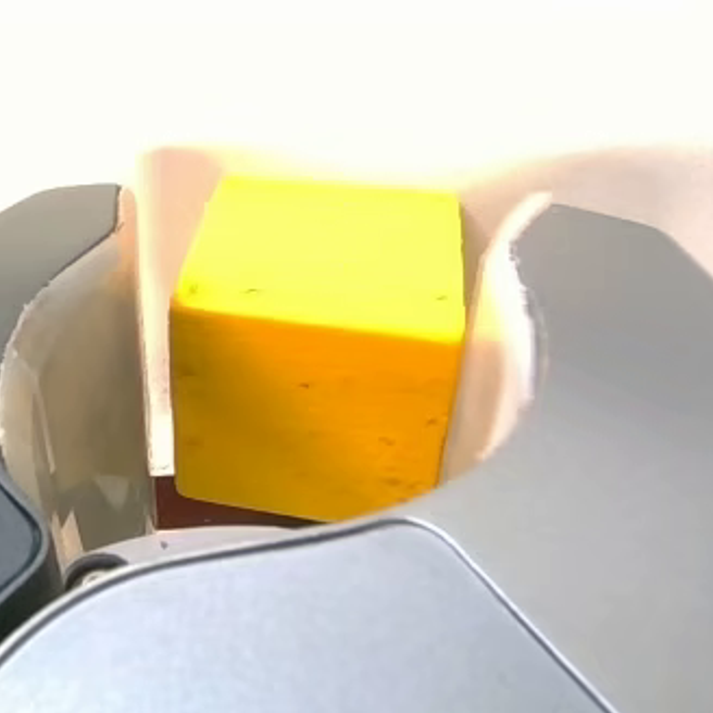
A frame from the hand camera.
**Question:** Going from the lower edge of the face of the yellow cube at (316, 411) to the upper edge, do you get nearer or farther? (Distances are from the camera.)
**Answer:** Nearer

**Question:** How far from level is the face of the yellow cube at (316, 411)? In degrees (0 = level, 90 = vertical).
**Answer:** 3 degrees

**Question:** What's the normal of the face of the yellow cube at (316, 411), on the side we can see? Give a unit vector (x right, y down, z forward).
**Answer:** [-0.06, 0.57, -0.82]

